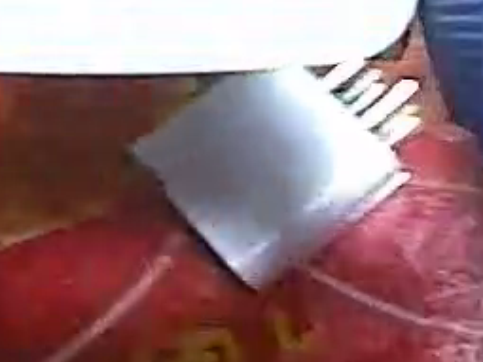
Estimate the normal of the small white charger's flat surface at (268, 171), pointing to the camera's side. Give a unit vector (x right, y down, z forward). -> (-0.11, -0.16, -0.98)
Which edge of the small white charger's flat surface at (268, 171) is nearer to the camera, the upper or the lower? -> The lower edge
